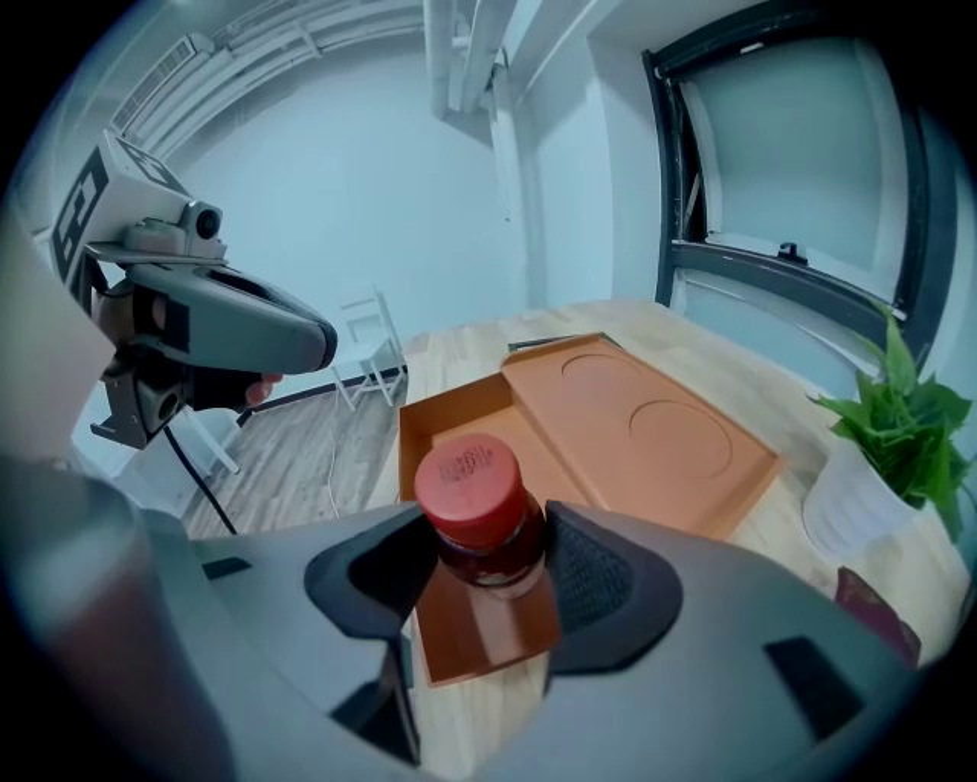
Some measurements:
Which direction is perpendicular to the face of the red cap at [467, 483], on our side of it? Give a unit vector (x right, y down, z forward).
(-0.23, -0.72, -0.65)
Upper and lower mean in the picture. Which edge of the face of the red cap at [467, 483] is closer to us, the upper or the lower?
The lower edge.
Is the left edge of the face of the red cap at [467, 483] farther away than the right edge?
Yes.
